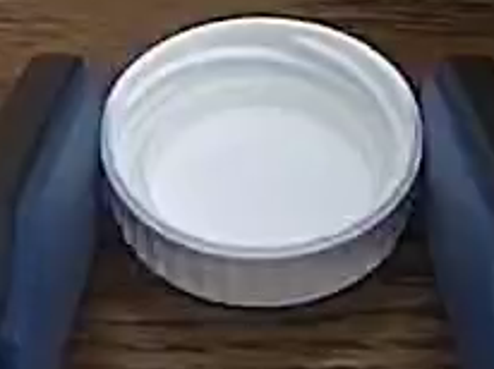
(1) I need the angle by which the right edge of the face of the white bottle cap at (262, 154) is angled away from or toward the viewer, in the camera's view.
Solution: Toward the viewer by 4°.
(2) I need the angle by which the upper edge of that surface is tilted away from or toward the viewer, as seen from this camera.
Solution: Away from the viewer by 23°.
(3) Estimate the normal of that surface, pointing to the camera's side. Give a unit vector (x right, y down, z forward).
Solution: [-0.07, -0.37, -0.93]
